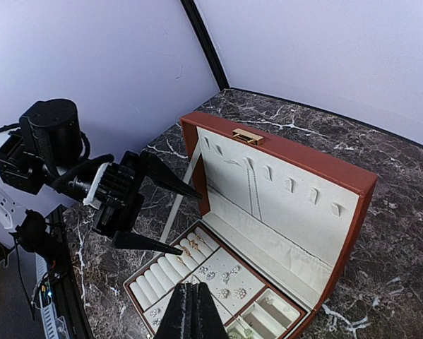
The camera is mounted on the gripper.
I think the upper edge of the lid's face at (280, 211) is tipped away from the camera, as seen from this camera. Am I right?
no
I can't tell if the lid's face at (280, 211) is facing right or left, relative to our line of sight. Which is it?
left
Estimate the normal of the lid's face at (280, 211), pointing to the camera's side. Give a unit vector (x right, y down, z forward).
x=-0.78, y=0.42, z=-0.46
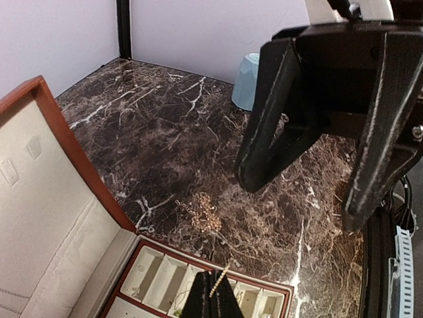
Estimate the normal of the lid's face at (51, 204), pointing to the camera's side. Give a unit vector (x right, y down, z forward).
x=0.93, y=0.12, z=-0.34
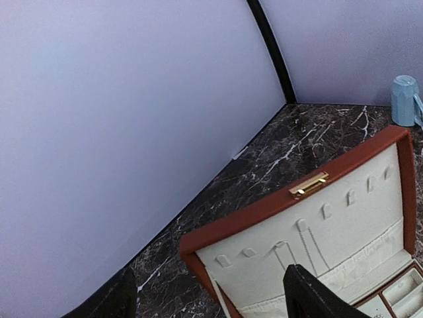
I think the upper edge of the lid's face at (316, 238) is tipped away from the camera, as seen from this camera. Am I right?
no
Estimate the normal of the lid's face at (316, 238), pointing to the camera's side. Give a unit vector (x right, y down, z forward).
x=0.02, y=0.25, z=-0.97
